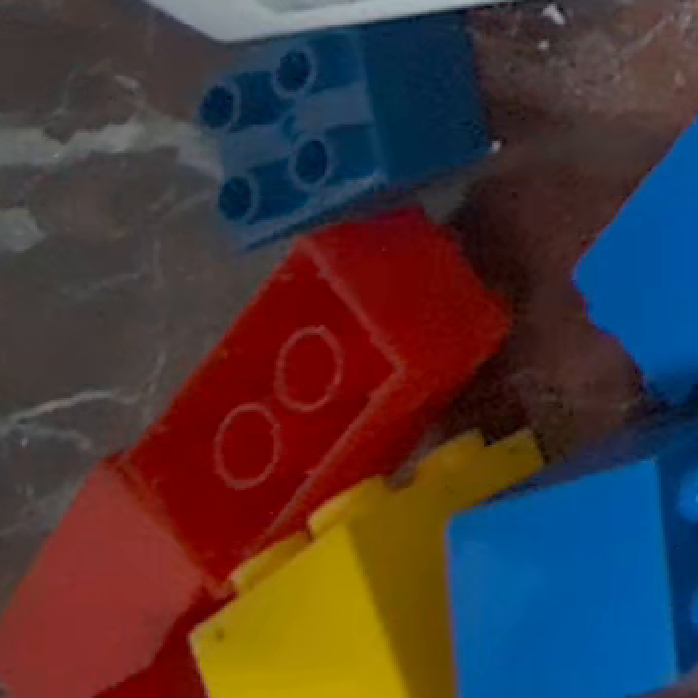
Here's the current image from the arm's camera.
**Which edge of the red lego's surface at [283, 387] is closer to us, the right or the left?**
Right

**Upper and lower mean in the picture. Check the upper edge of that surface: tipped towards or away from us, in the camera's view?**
Towards

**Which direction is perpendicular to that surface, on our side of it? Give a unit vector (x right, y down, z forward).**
[-0.72, 0.28, -0.64]

